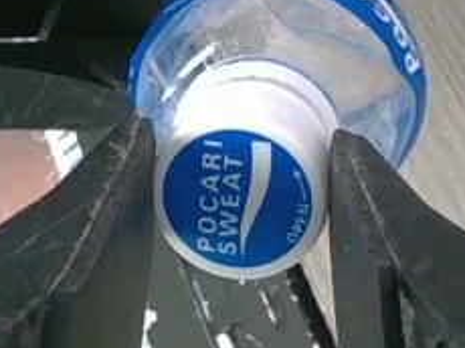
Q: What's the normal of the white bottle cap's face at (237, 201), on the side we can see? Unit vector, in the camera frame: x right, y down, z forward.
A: [-0.12, 0.40, -0.91]
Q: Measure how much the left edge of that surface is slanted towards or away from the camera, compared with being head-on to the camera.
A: Away by 7°.
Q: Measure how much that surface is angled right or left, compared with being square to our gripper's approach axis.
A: Left by 6°.
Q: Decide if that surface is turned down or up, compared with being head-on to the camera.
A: Down.
